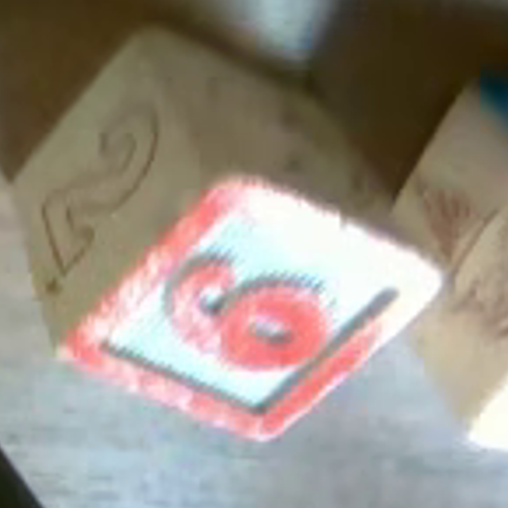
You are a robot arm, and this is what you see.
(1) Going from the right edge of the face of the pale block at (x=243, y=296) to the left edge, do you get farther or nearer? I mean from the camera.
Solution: nearer
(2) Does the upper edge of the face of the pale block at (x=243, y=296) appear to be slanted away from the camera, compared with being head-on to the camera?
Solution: nope
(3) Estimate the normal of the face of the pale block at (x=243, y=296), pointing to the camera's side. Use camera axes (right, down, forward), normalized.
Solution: [0.30, 0.60, -0.75]
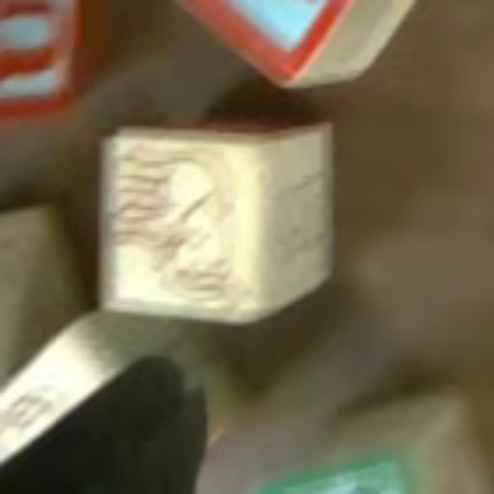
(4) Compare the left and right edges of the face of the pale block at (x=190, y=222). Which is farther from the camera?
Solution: the left edge
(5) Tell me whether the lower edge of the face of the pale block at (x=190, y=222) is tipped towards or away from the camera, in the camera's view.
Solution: away from the camera
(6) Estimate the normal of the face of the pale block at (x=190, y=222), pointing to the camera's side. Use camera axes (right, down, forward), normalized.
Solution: [-0.46, 0.20, -0.86]
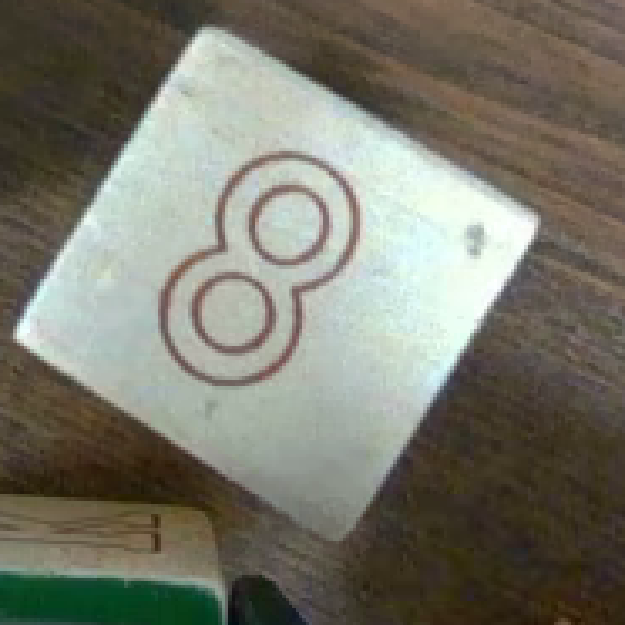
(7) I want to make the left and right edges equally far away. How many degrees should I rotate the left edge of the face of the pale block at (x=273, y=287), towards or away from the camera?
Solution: turn it away from the camera by 7 degrees
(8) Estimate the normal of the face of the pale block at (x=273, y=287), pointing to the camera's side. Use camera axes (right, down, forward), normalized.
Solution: [0.15, 0.03, -0.99]
